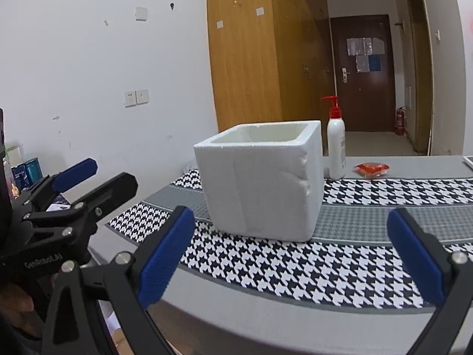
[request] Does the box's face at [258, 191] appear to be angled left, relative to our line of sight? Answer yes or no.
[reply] yes
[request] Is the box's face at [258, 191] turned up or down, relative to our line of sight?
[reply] down
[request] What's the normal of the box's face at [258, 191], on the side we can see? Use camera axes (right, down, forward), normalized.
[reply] x=-0.43, y=0.40, z=-0.81
